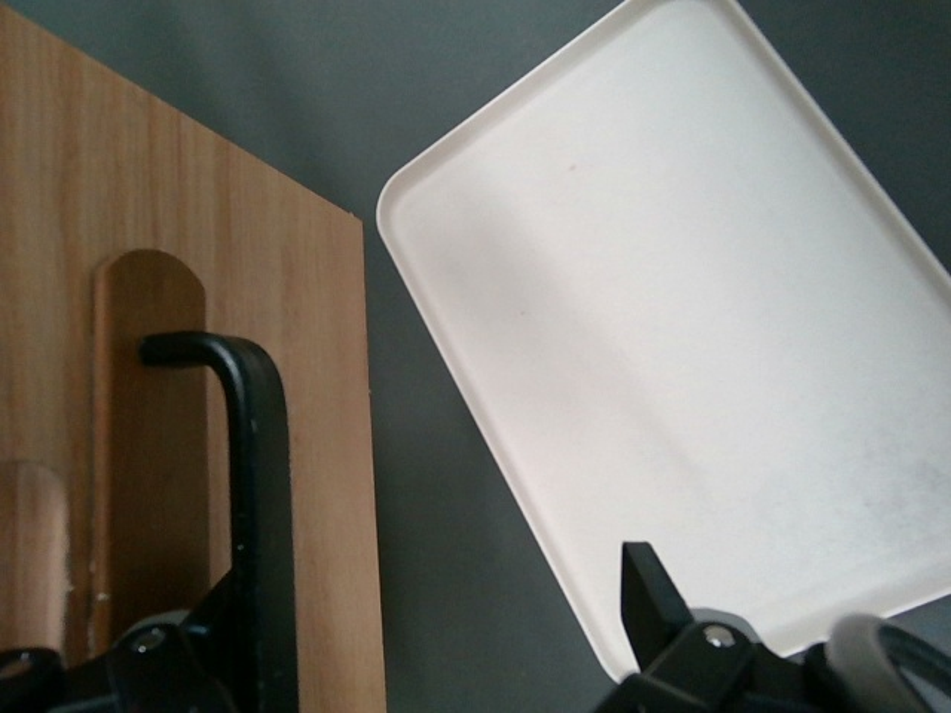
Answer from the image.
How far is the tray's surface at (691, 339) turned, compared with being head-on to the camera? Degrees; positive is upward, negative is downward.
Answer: 5
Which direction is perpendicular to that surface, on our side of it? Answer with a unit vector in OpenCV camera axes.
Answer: x=-0.34, y=-0.05, z=-0.94
